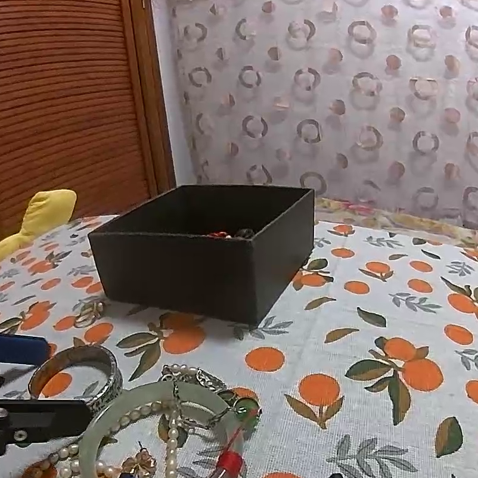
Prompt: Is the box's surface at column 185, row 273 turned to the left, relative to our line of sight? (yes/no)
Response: Yes

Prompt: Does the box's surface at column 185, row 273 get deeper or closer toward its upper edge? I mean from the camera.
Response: Closer

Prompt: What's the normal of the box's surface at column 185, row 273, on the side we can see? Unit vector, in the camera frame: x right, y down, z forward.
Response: [-0.42, 0.38, -0.82]

